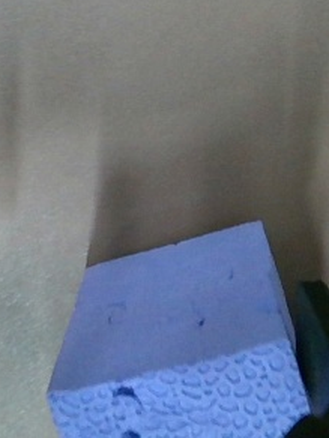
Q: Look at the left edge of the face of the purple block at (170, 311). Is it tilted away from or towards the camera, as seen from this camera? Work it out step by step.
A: Normal (right, down, forward): [-0.25, -0.88, -0.39]
Result: Away.
